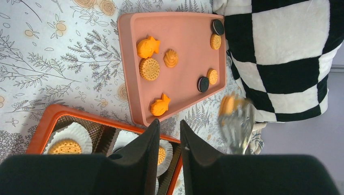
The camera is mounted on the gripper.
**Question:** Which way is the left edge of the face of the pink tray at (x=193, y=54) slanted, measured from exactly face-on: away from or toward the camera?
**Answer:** Toward

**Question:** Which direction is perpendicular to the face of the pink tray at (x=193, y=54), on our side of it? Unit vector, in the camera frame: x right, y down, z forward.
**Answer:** x=0.70, y=0.16, z=-0.69

